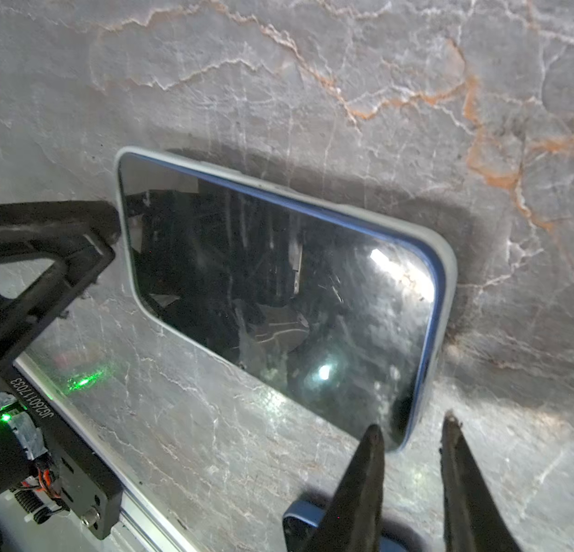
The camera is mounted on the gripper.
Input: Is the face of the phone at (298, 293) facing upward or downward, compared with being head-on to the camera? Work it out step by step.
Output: Normal (right, down, forward): [-0.68, 0.29, -0.67]
Result: downward
